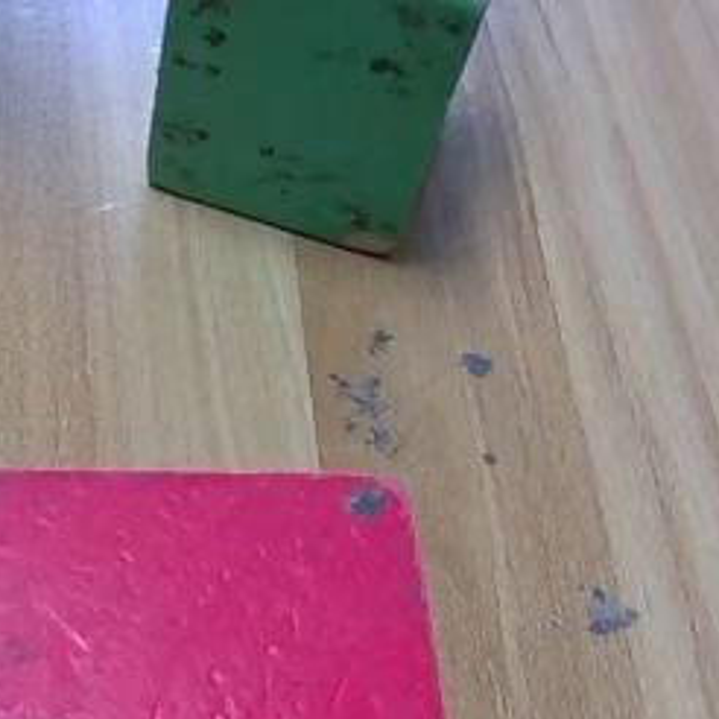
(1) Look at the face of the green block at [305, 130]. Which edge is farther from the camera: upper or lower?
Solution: lower
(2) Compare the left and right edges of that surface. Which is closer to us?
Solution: right
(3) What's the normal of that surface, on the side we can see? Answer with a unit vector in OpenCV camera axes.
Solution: x=-0.20, y=0.65, z=-0.73
